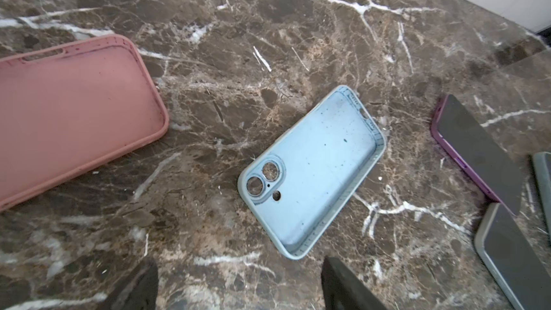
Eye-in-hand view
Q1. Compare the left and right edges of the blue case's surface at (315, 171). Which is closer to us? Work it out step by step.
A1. Normal (right, down, forward): (0.47, -0.19, -0.86)
Result: left

